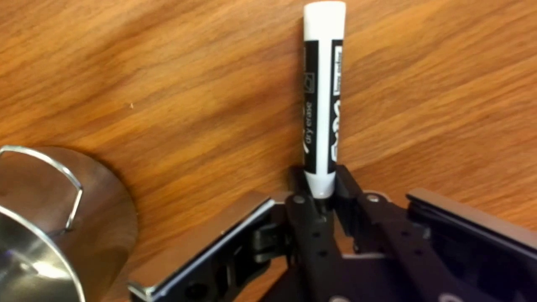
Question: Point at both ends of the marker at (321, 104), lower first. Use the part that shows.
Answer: (318, 198) and (325, 1)

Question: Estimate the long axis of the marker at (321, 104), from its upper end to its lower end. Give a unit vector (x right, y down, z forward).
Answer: [0.02, 0.95, 0.32]

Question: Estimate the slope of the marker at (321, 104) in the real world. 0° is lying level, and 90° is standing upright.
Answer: 1 deg

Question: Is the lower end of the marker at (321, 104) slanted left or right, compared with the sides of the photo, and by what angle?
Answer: Left by 2 deg

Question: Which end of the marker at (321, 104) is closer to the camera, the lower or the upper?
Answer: Upper

